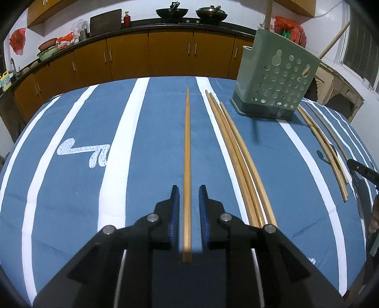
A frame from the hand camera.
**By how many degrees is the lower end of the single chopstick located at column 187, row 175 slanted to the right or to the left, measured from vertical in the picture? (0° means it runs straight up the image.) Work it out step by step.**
Ends: lower column 187, row 261; upper column 188, row 88
Result: 0 degrees

